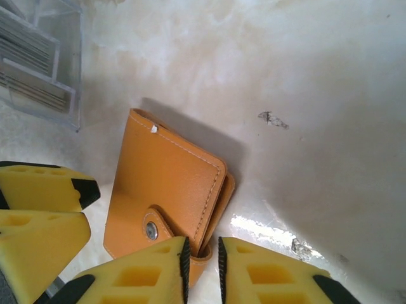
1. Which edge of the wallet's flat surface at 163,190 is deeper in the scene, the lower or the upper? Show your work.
Normal (right, down, forward): [-0.61, 0.09, -0.79]
Result: the lower edge
